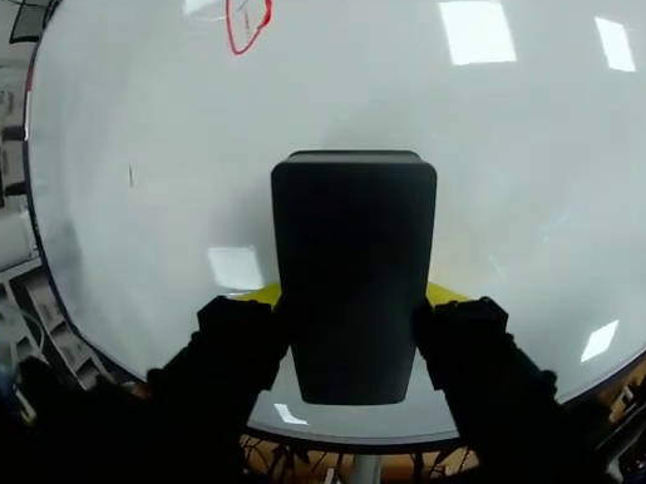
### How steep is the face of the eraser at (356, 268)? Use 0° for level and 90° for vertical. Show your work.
Normal (right, down, forward): (-0.13, 0.36, -0.92)
Up: (-0.24, 0.36, -0.90)
Result: 7°

